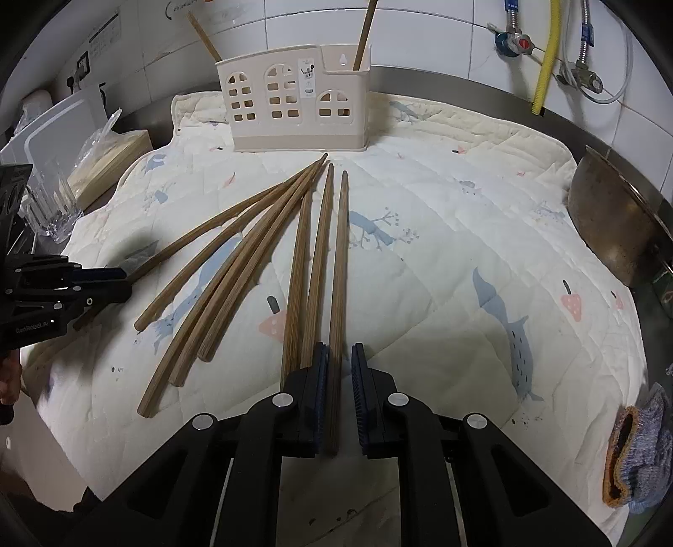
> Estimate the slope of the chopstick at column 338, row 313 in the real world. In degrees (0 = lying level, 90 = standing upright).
0°
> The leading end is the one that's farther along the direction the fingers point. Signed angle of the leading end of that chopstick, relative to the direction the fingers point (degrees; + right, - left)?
4
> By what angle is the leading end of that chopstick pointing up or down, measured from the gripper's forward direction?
36° up
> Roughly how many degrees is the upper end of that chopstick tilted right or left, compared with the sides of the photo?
3° right
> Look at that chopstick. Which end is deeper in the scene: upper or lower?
The upper end
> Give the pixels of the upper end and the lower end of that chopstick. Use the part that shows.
column 345, row 171 and column 329, row 454
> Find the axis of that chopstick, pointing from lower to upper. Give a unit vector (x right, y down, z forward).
[0.05, -0.74, 0.67]
